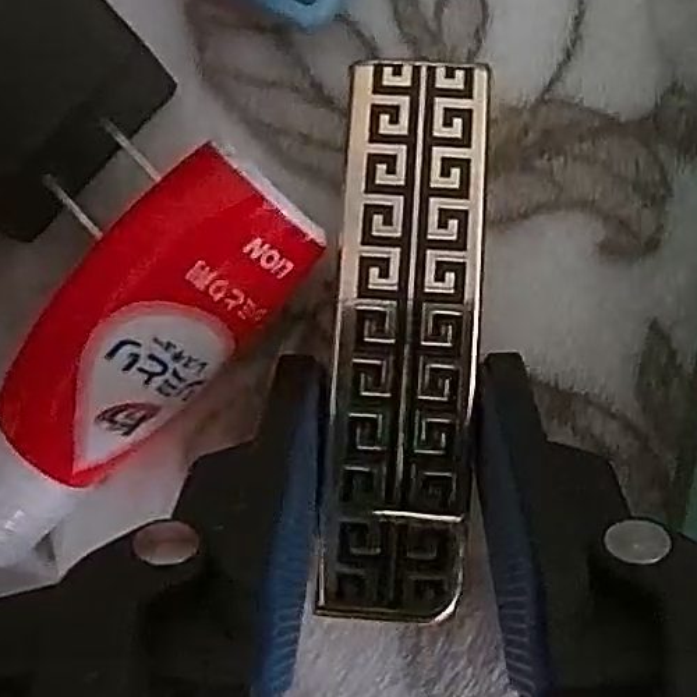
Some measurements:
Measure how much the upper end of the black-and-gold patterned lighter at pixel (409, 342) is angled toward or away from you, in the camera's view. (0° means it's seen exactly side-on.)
4 degrees away.
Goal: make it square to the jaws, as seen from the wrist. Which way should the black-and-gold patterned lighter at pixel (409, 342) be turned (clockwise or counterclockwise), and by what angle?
Turn it 6 degrees CCW.
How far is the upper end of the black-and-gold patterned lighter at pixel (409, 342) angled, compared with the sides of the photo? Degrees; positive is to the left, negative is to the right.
-5
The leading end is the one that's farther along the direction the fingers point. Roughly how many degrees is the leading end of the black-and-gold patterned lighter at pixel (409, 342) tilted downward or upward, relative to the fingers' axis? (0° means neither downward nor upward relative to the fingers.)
59 degrees up.
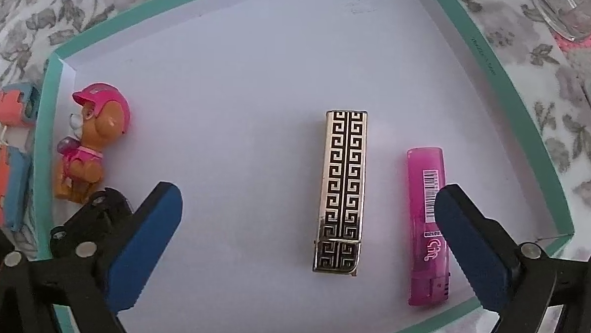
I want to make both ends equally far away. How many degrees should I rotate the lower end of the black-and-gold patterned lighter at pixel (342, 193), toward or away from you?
Turn it 9 degrees away from me.
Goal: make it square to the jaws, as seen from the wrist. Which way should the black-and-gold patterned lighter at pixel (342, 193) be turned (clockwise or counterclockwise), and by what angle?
Turn it 7 degrees CCW.
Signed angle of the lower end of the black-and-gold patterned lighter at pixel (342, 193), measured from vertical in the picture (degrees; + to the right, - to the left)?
-3
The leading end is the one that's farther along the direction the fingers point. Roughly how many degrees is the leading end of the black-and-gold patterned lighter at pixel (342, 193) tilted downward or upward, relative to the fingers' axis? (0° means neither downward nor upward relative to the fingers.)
49 degrees up.
